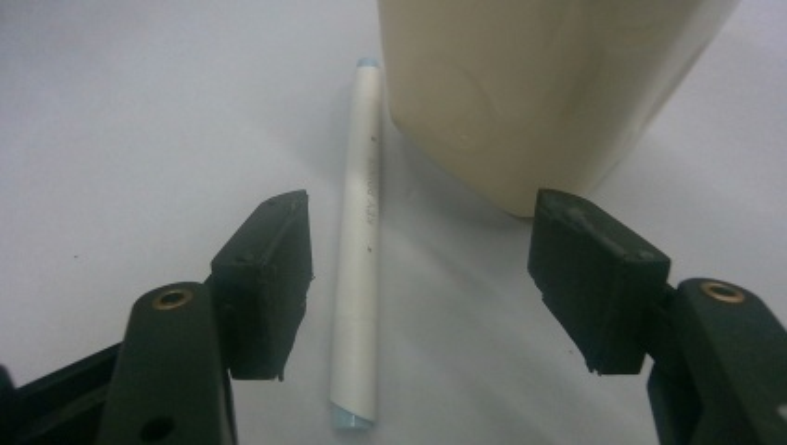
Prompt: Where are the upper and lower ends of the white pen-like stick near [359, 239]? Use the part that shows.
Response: [367, 58] and [352, 427]

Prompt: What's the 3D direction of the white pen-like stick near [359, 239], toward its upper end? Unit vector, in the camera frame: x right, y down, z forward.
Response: (-0.01, -0.85, 0.52)

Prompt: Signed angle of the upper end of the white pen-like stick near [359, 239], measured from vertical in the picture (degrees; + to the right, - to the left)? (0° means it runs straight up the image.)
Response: 2

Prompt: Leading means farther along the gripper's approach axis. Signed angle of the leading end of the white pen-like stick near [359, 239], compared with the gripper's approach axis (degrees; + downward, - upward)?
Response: -41

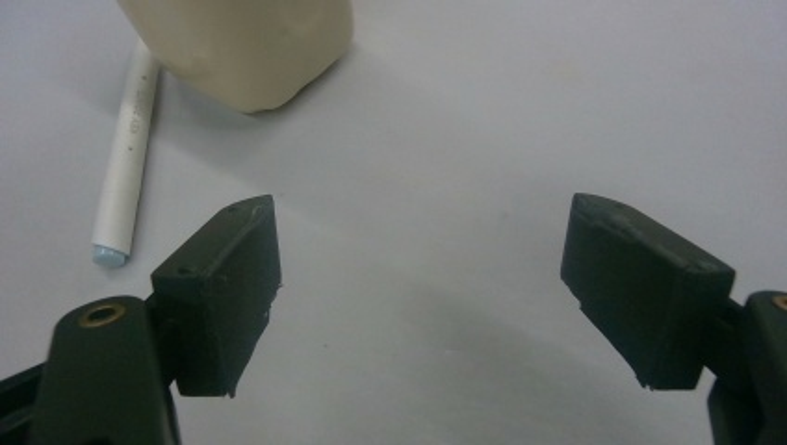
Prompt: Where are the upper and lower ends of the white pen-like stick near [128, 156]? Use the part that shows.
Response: [147, 43] and [110, 266]

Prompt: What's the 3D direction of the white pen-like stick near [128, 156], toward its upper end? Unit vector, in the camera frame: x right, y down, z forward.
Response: (-0.21, -0.84, 0.50)

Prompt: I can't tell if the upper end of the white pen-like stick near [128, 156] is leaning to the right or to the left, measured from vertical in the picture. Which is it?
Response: right

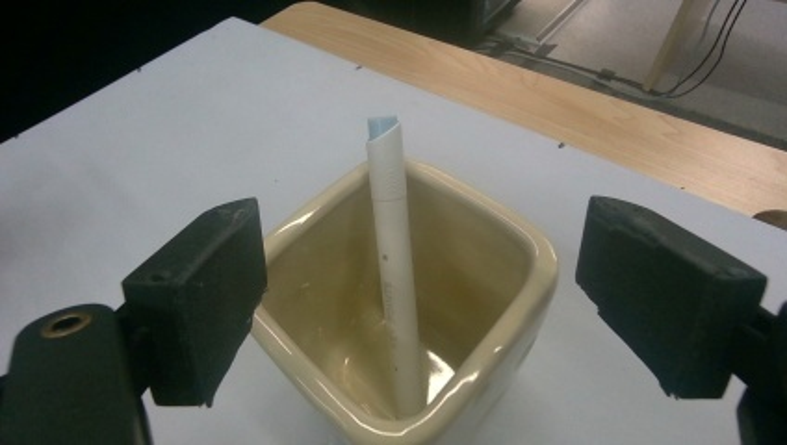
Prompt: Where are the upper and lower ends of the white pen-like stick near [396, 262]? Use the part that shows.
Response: [382, 117] and [410, 415]

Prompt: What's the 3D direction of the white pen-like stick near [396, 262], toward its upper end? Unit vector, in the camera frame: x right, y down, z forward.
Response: (-0.09, -0.96, -0.28)

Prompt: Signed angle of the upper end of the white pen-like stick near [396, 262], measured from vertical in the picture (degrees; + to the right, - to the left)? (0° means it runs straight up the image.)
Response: -5

